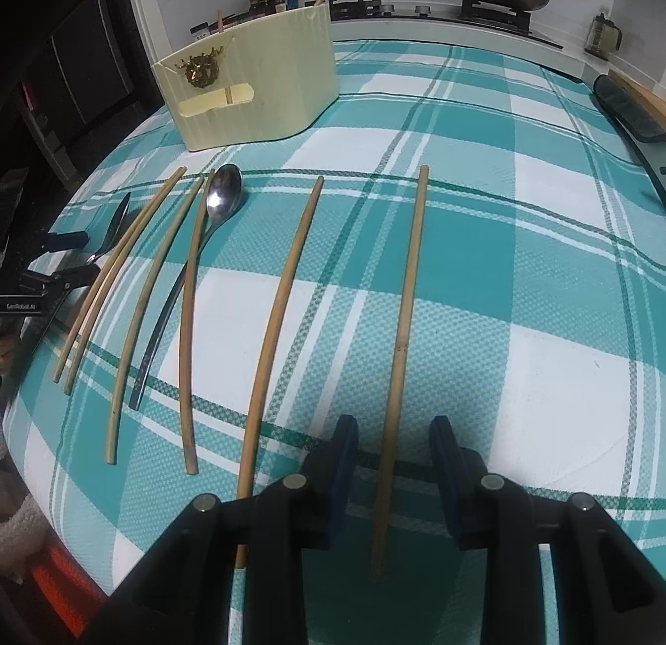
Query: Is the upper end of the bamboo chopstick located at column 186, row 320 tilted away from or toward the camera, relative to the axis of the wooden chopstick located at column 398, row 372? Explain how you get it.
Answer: Ends: upper column 213, row 169; lower column 193, row 474
Axis, lower to upper (right, down, forward): [-0.17, -0.87, 0.46]
Other ends: upper column 423, row 165; lower column 371, row 577
Other axis, lower to upper: [0.20, -0.89, 0.41]
Result: Away from the camera.
